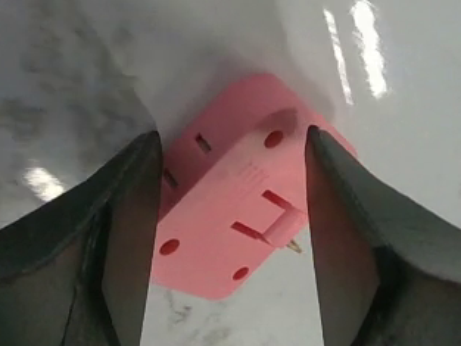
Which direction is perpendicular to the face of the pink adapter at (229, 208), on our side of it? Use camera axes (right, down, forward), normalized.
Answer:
(0.49, 0.63, -0.61)
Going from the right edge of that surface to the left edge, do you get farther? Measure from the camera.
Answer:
No.
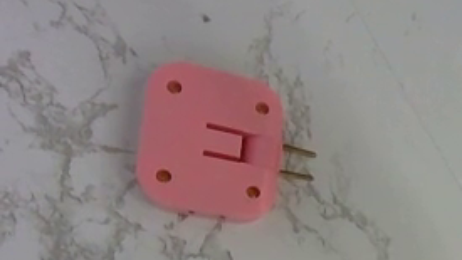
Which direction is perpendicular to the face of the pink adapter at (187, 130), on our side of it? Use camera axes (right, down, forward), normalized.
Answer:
(0.14, -0.29, -0.95)
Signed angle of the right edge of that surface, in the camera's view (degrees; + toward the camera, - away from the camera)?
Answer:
-5
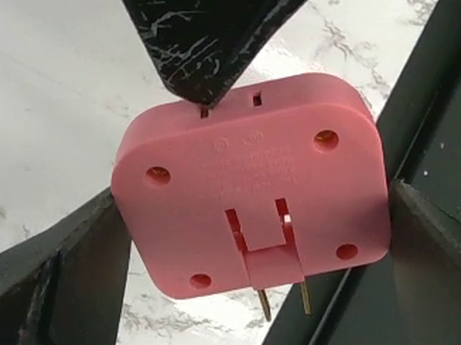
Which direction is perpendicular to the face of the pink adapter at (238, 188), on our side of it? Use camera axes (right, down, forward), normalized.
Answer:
(-0.02, 0.57, -0.82)
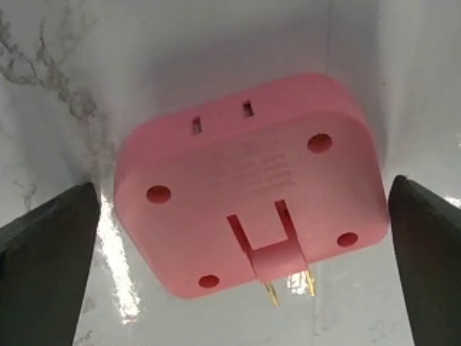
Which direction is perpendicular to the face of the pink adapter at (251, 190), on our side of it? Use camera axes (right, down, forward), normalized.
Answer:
(0.08, 0.64, -0.76)
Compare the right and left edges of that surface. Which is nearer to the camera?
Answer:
The left edge.
